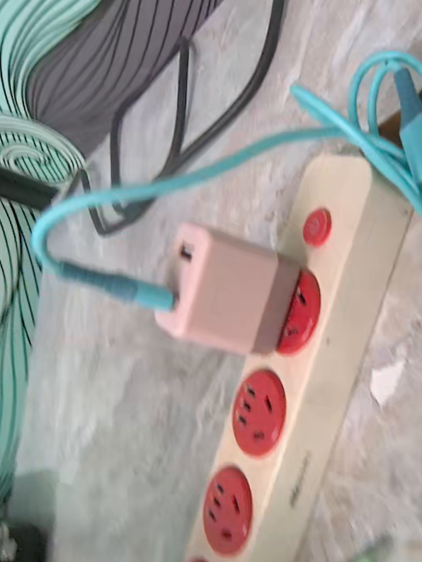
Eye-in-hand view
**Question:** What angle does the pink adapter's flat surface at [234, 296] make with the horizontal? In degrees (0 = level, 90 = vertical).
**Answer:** 87°

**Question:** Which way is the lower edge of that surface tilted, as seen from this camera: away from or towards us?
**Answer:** away

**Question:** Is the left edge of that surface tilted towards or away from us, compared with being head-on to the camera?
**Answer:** towards

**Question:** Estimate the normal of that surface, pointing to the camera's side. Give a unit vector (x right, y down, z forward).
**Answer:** [0.37, 0.25, -0.89]

